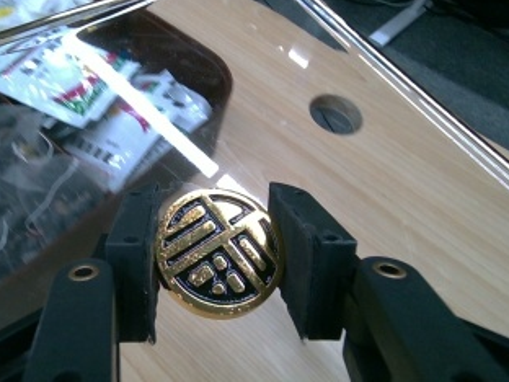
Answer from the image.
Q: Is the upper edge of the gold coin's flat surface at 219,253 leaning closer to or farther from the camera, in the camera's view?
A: farther
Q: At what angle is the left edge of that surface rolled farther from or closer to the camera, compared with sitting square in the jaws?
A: 0°
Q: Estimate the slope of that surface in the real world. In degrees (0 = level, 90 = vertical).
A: 6°
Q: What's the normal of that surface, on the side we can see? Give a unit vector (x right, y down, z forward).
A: [0.18, -0.44, -0.88]
